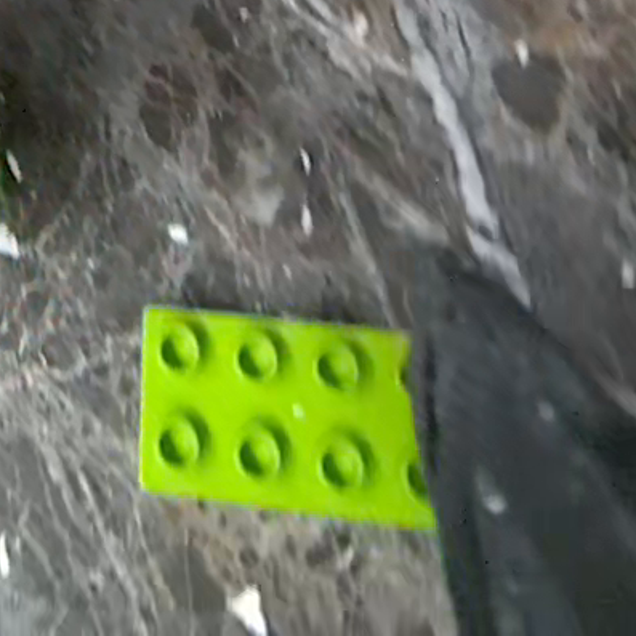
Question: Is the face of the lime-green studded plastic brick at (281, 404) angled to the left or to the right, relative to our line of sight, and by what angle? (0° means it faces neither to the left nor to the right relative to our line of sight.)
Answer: 2 degrees right.

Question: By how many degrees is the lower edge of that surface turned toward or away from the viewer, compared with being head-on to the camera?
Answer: 2 degrees toward.

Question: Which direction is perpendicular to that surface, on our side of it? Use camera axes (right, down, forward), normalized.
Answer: (0.06, -0.09, -0.99)

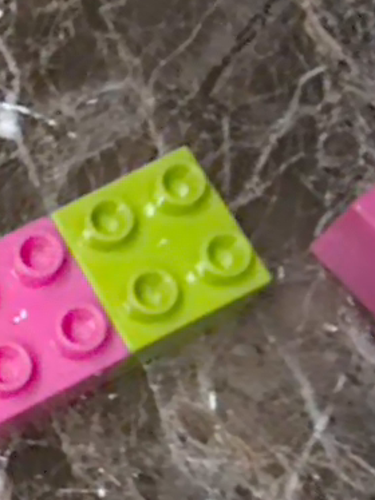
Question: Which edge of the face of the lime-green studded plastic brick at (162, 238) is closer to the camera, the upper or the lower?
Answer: Lower.

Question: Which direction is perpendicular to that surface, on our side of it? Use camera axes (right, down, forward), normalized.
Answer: (0.30, -0.40, -0.87)

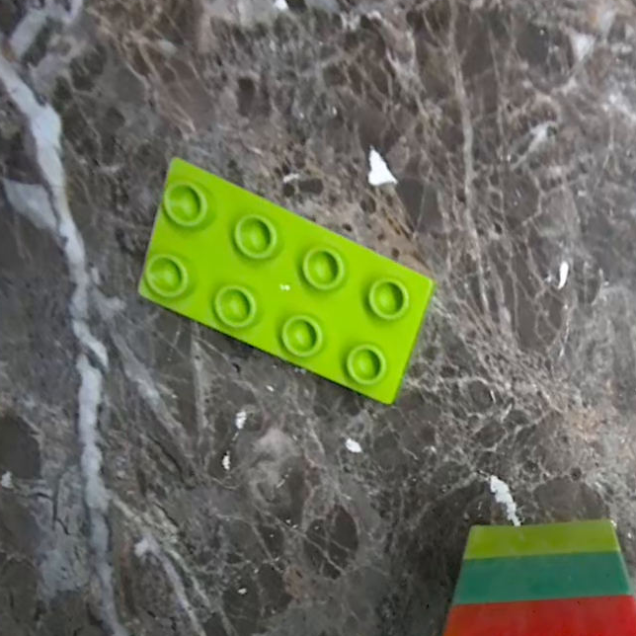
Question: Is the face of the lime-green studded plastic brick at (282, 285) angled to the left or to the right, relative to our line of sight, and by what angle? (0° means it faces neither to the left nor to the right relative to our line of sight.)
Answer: 19 degrees left.

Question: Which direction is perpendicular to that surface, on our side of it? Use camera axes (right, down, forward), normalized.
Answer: (-0.29, 0.03, -0.96)

